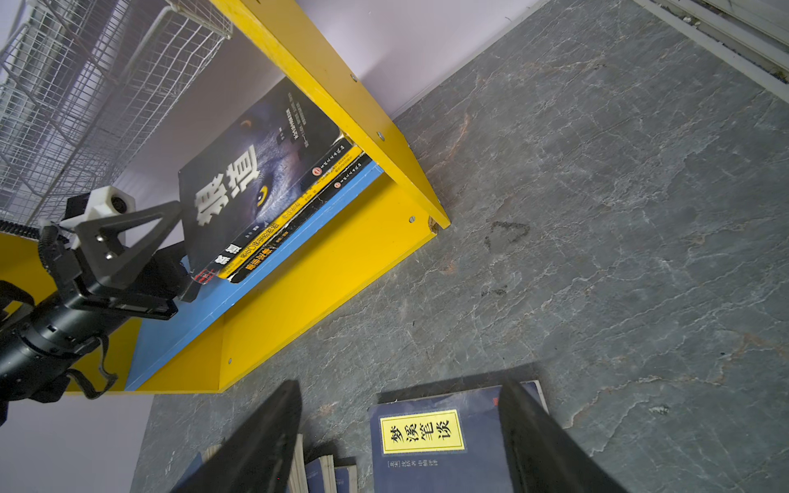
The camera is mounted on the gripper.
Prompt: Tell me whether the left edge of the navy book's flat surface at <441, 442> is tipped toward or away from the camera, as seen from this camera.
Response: away from the camera

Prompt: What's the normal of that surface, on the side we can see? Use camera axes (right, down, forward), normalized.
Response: x=-0.55, y=-0.28, z=-0.78

